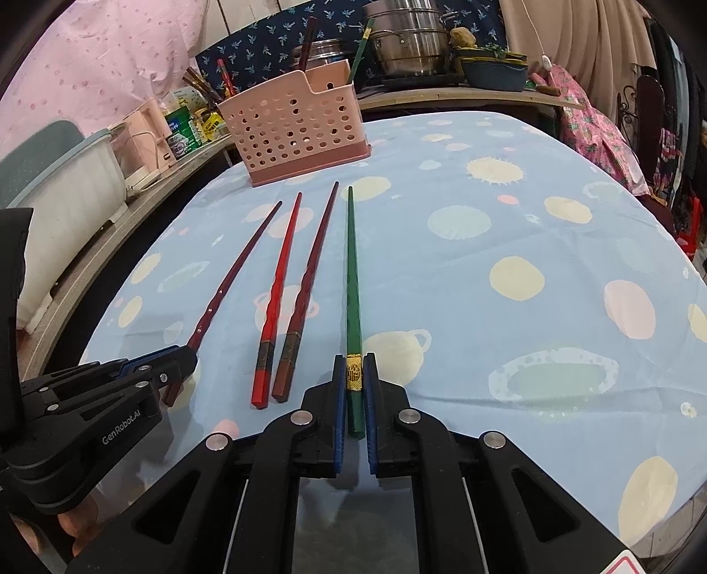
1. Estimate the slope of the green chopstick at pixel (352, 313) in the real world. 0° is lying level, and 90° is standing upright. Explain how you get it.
Ends: upper (350, 186); lower (355, 439)
Axis, lower to upper (right, down, forward): x=-0.02, y=-0.67, z=0.74
Up: x=-0.25, y=-0.69, z=-0.68
Result: 2°.
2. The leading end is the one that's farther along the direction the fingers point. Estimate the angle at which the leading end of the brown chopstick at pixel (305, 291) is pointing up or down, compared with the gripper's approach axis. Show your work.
Ends: upper (337, 181); lower (279, 402)
Axis, lower to upper (right, down, forward): x=0.07, y=-0.71, z=0.70
Fingers: x=0.00, y=-0.22, z=0.98
Result: 33° up.
